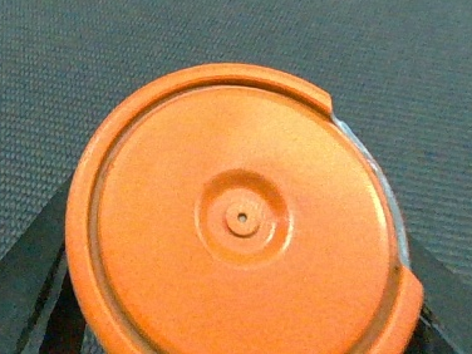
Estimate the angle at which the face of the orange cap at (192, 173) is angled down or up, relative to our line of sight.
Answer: 12° up
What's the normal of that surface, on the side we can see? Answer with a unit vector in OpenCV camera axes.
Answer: [0.17, -0.21, -0.96]
